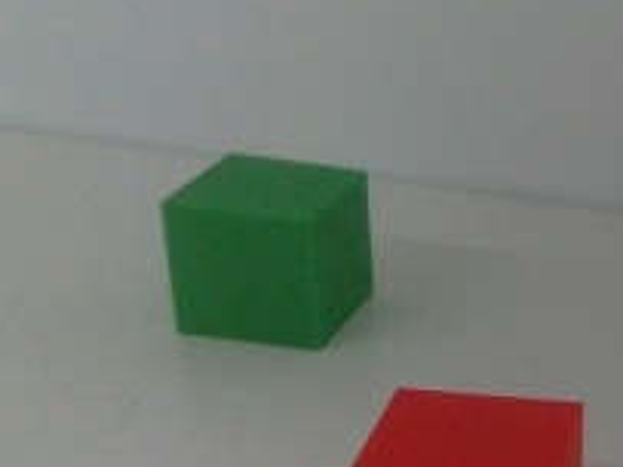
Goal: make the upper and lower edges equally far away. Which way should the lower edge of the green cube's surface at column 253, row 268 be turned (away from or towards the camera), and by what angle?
turn it towards the camera by 27°
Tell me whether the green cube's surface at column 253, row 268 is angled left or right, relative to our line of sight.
left
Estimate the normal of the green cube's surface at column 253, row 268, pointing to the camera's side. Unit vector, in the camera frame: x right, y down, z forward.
(-0.35, 0.40, -0.85)
